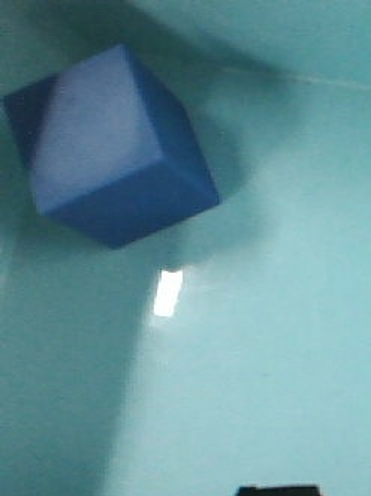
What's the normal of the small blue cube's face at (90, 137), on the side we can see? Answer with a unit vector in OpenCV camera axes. [-0.39, -0.29, -0.87]
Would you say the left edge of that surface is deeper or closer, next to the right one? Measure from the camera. deeper
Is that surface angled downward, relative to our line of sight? no
